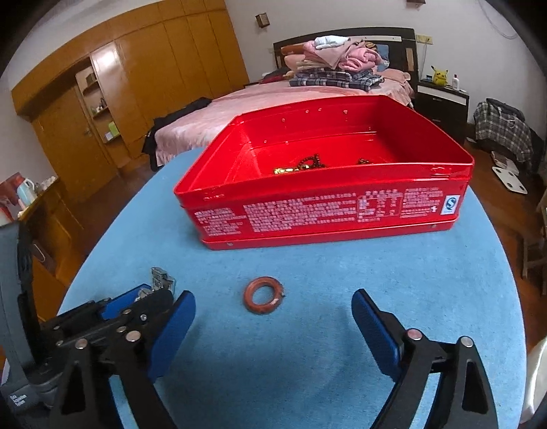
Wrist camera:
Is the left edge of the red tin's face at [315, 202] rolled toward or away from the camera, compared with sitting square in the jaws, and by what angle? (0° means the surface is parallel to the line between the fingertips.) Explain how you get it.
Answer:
Normal (right, down, forward): [-0.11, 0.66, -0.74]
Line between the fingertips: [1.00, 0.00, 0.00]
Result: Away from the camera by 6°
